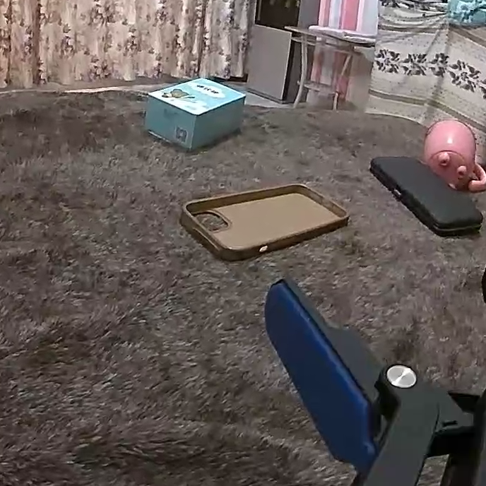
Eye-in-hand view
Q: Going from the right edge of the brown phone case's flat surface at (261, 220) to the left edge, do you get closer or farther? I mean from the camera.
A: Closer.
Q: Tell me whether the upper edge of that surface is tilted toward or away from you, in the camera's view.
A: Away.
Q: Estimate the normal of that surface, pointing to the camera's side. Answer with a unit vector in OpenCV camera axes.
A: [0.20, -0.84, -0.51]
